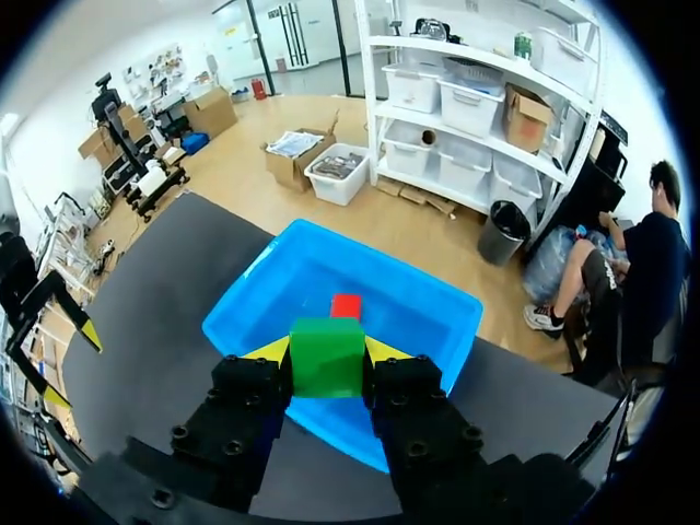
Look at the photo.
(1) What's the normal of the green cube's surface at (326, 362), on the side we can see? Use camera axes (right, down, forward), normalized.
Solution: x=0.11, y=-0.07, z=-0.99
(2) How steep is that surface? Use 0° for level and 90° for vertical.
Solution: 31 deg
